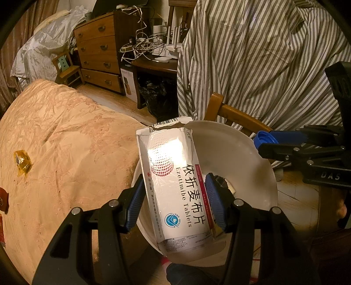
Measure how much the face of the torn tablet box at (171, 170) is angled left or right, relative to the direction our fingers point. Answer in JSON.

{"direction": "left", "degrees": 7}

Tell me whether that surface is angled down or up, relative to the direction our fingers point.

up

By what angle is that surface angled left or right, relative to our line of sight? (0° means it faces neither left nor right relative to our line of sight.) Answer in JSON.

{"direction": "left", "degrees": 7}

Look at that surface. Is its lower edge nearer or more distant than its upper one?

nearer

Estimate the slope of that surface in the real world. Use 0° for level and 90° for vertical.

13 degrees

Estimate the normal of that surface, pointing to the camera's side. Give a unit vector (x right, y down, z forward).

[-0.09, -0.42, -0.90]

